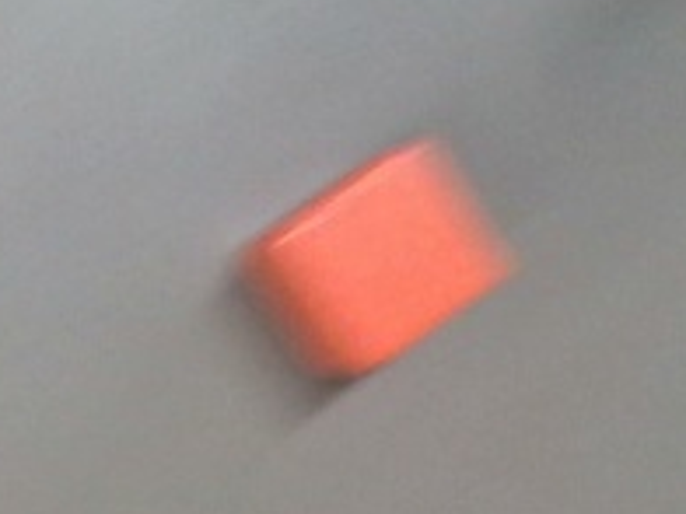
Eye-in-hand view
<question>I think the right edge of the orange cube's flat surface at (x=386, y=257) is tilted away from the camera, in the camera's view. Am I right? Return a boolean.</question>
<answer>true</answer>
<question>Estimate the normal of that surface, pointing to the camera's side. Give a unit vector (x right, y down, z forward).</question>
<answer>(0.27, -0.11, -0.96)</answer>
